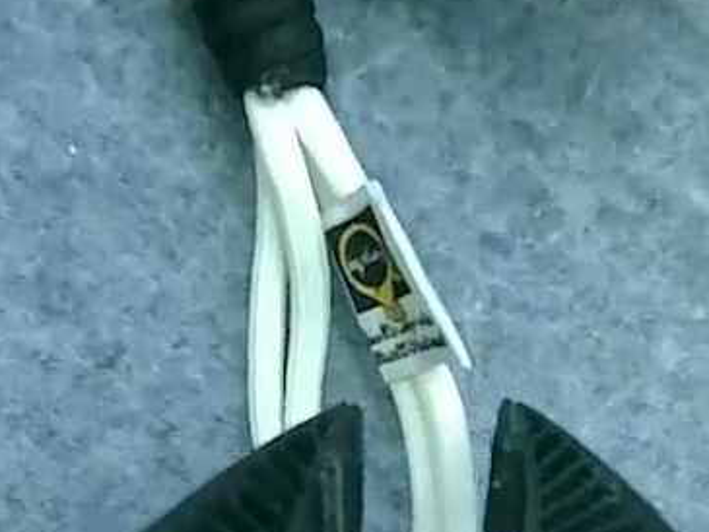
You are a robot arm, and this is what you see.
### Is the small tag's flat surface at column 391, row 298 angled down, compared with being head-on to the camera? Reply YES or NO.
YES

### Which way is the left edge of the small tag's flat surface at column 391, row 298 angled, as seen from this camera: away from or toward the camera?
Away from the camera.

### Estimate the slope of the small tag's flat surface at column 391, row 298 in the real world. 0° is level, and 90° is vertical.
22 deg.

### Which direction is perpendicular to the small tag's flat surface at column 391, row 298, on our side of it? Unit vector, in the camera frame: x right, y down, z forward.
x=-0.48, y=0.32, z=-0.82

